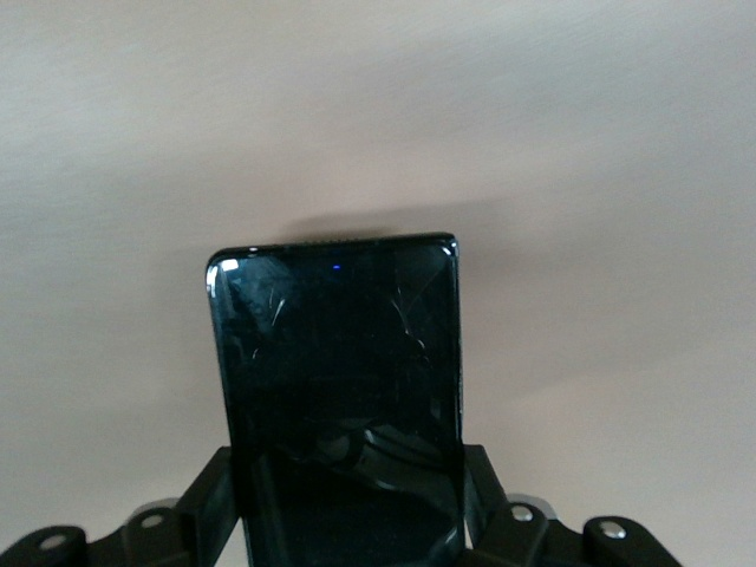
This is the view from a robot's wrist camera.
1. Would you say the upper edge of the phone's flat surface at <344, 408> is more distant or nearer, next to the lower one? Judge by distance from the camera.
nearer
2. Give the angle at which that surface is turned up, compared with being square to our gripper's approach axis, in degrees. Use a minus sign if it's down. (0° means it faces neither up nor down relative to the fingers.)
-6
